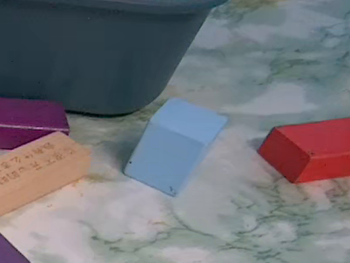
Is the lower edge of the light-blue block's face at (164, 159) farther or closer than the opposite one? farther
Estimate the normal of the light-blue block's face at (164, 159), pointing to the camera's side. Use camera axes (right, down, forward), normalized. x=-0.26, y=0.37, z=-0.89
